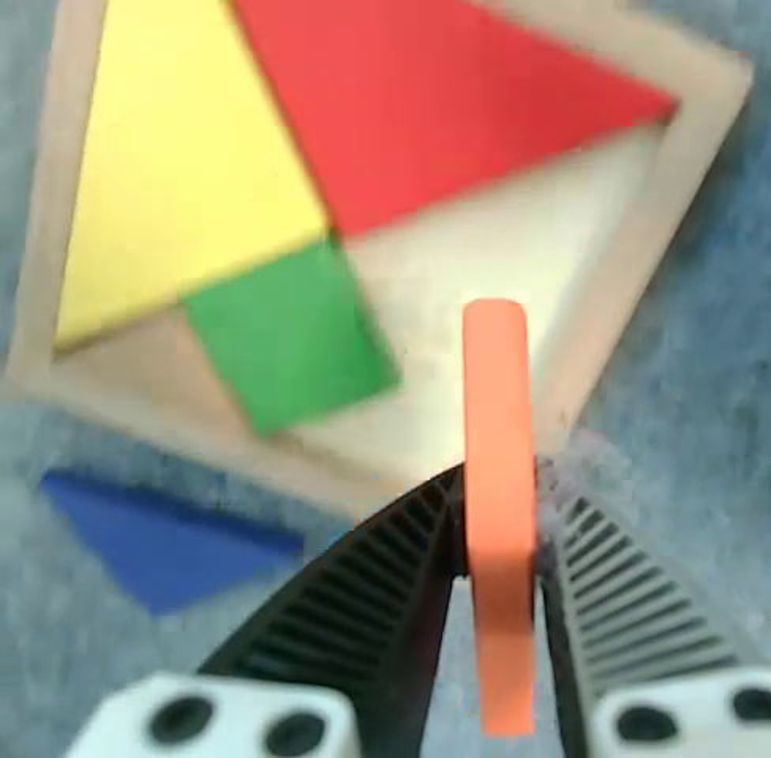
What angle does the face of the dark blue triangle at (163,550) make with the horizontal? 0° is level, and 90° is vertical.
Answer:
2°.
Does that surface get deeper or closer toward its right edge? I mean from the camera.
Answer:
Closer.
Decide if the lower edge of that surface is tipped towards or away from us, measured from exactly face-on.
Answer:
Away from us.
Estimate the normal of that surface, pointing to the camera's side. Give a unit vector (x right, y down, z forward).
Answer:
(-0.19, 0.41, -0.89)
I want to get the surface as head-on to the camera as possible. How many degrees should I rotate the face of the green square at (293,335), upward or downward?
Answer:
Turn it 22° upward.
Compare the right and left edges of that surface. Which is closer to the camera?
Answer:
The right edge.
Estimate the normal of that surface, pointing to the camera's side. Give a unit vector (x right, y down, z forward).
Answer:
(-0.23, 0.40, -0.89)
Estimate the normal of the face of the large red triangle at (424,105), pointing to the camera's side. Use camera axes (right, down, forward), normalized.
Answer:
(-0.22, 0.39, -0.90)
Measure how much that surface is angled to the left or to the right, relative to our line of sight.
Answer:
10° to the left.
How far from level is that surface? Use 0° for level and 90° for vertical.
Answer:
3°.
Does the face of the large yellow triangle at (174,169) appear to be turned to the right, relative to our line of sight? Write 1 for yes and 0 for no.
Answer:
0
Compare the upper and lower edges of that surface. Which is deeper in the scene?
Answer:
The lower edge.
